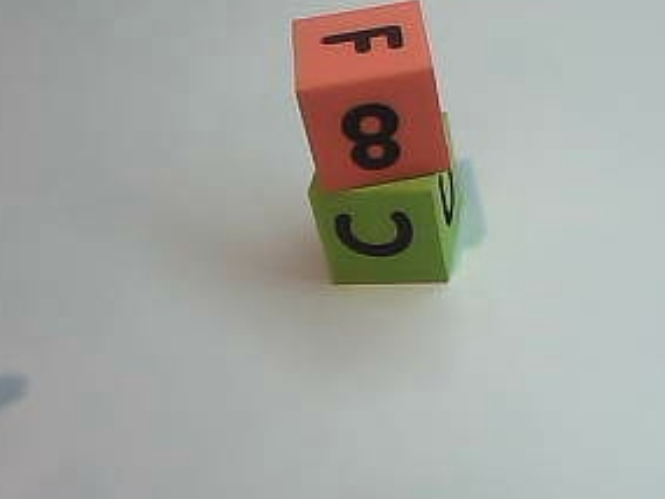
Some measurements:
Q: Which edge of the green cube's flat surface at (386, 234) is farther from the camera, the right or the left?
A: left
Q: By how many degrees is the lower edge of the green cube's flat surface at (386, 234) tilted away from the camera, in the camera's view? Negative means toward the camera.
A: 44
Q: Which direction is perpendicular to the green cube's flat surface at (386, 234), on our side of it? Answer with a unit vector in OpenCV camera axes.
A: [-0.18, 0.70, -0.69]
